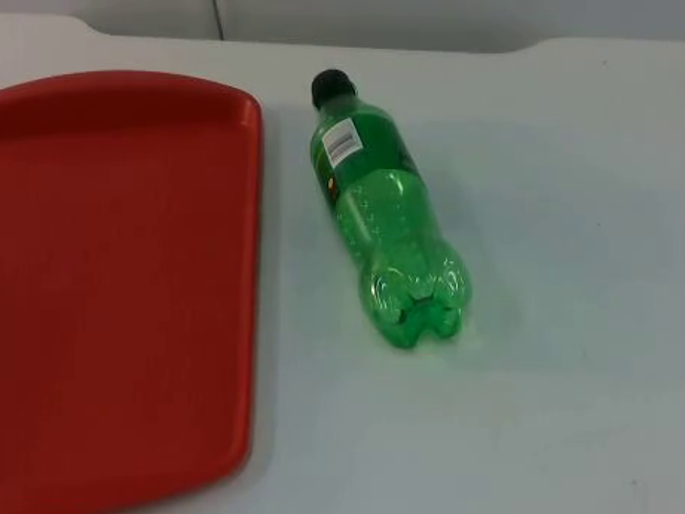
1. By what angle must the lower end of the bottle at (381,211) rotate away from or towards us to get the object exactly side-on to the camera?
Turn it away from us by 44°.
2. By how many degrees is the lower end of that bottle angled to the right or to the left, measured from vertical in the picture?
Right by 20°.
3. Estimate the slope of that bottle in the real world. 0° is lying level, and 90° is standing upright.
8°.
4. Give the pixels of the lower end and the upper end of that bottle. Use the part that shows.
(430,344) and (329,69)
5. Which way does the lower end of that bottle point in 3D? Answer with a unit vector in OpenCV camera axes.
x=0.23, y=0.72, z=-0.65
